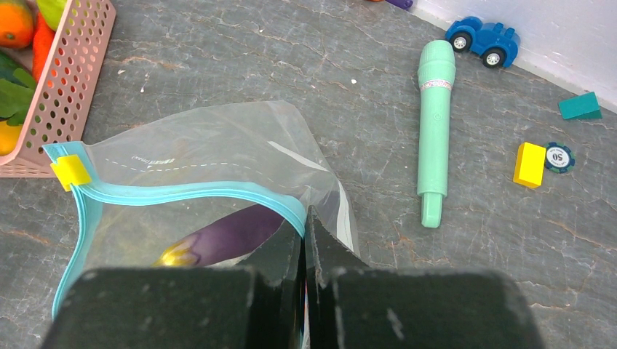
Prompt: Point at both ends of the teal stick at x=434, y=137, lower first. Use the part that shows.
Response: x=429, y=227 and x=438, y=40

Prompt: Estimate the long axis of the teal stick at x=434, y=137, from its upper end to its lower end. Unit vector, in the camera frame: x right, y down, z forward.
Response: (-0.15, 0.95, -0.26)

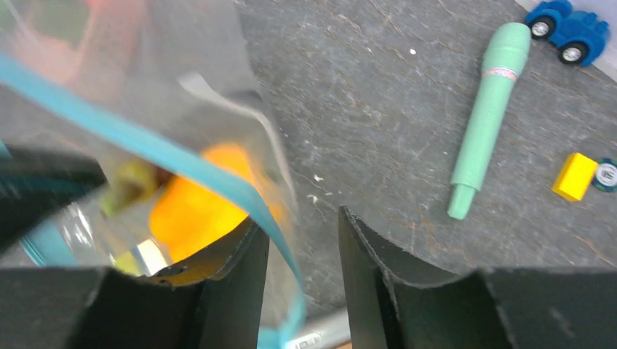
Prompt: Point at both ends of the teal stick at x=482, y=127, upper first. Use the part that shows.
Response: x=514, y=23 and x=455, y=218

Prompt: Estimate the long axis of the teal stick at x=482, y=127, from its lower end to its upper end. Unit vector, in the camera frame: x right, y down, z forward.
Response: (0.33, -0.94, 0.10)

